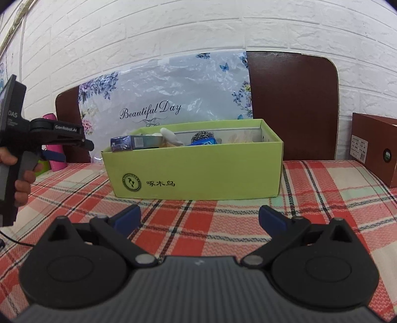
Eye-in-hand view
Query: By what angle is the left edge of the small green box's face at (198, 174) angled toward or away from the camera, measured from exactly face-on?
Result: away by 10 deg
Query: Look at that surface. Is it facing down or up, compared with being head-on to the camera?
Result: down
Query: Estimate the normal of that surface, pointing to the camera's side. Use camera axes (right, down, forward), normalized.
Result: [-0.15, 0.42, -0.90]
